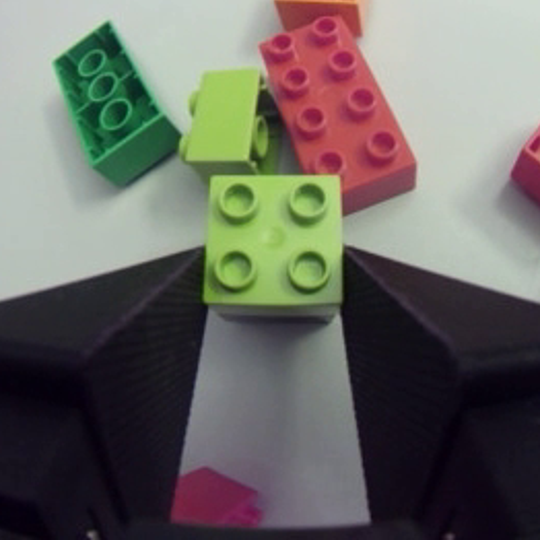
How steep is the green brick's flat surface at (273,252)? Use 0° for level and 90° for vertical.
12 degrees
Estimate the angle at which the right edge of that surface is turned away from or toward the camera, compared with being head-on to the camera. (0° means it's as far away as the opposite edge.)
2 degrees toward
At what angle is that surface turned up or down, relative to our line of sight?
12 degrees up
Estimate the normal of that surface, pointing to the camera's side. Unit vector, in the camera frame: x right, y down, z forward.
(-0.04, -0.17, -0.98)
